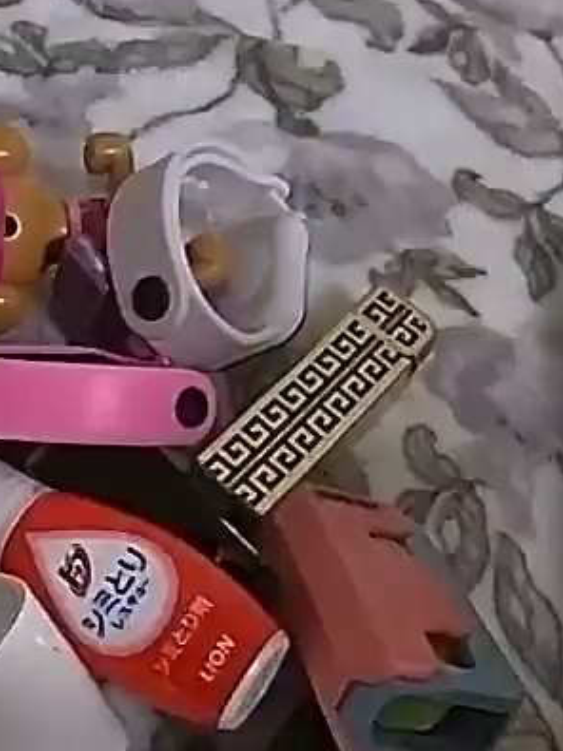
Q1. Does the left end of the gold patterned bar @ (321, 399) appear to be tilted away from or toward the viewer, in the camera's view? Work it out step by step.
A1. Ends: left (222, 493); right (418, 302)
Axis, right to left (right, down, forward): (-0.58, 0.53, -0.62)
Result: Toward

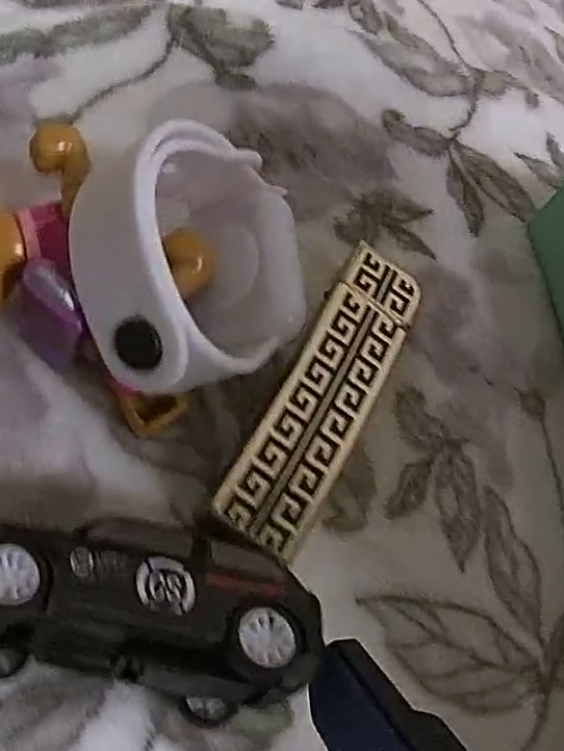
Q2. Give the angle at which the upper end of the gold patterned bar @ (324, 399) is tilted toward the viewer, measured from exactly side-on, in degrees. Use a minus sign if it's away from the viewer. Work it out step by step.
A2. Ends: upper (390, 256); lower (250, 539)
Axis, lower to upper (right, down, forward): (0.43, -0.76, 0.49)
Result: -32

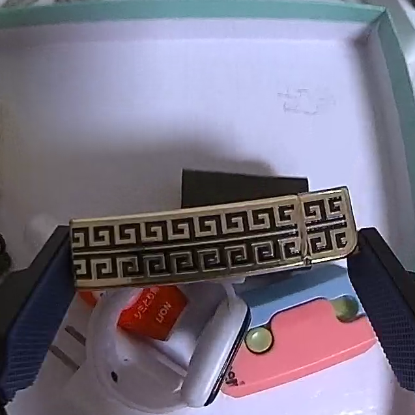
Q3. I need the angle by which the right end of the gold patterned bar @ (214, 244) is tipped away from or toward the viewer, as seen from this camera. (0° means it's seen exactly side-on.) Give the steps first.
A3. Ends: right (355, 221); left (72, 256)
Axis, left to right (right, down, forward): (0.99, -0.12, 0.02)
Result: 2 deg away

